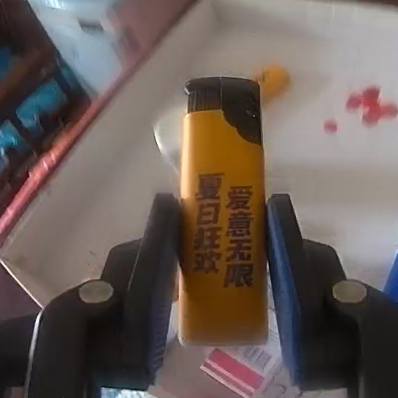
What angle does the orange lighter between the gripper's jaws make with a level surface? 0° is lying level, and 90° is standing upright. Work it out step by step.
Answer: Ends: lower x=218, y=345; upper x=225, y=76
Axis, upper to lower (right, down, forward): [-0.04, 0.95, -0.32]
Up: [-0.30, -0.49, -0.82]
Result: 11°
